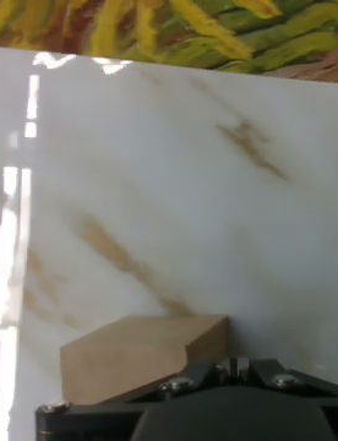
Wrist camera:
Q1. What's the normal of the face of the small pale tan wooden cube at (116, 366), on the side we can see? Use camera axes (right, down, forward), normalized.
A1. (-0.42, 0.02, -0.91)

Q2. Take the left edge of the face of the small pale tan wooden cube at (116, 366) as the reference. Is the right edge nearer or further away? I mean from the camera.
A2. Nearer.

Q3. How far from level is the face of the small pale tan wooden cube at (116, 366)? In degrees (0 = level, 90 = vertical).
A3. 3 degrees.

